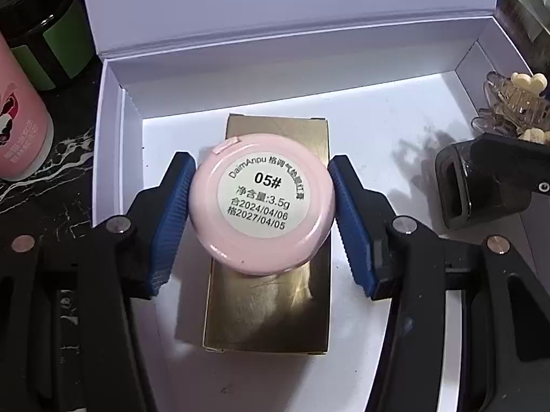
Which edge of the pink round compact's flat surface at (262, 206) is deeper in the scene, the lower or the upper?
Upper

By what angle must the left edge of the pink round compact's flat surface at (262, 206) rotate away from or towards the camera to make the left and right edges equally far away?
Turn it away from the camera by 3 degrees

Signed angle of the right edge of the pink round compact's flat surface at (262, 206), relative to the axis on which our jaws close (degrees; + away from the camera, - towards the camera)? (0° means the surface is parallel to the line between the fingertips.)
1

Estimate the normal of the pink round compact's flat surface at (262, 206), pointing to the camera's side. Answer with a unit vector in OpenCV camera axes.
(0.09, -0.20, -0.98)

